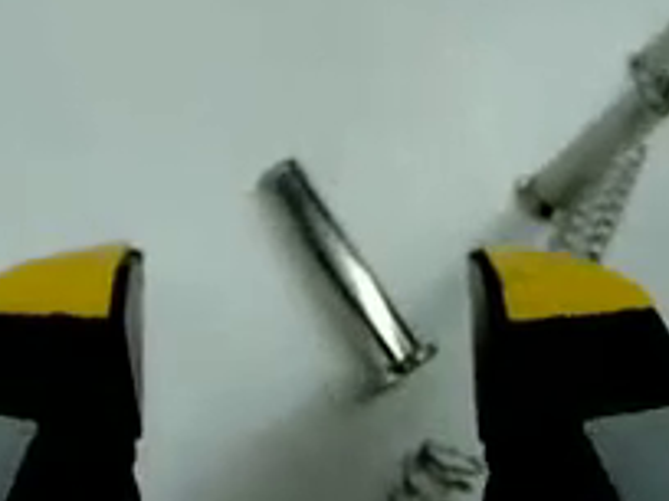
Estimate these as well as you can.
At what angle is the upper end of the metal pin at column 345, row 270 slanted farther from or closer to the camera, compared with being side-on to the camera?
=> 3° farther from the camera
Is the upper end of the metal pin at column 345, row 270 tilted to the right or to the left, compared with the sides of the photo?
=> to the left
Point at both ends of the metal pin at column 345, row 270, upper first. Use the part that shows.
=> column 279, row 164 and column 413, row 373
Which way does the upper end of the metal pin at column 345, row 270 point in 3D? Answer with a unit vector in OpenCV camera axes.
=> (-0.52, -0.85, 0.08)
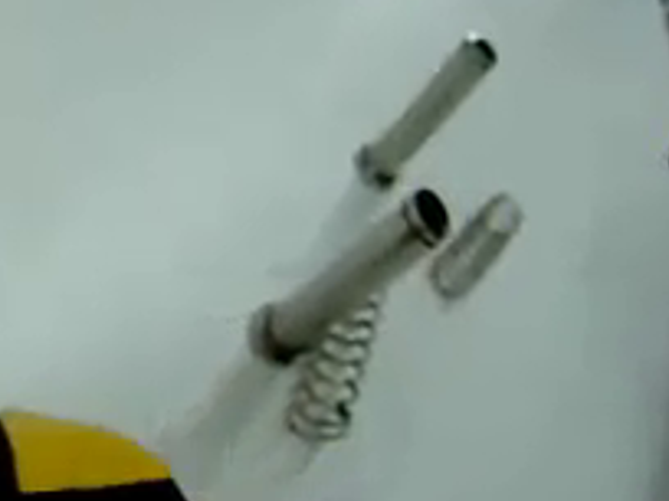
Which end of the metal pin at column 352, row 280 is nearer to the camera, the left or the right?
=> the right end
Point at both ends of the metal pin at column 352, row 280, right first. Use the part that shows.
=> column 443, row 202 and column 255, row 351
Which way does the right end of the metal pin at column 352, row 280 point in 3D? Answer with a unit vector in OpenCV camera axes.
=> (0.59, -0.48, -0.66)
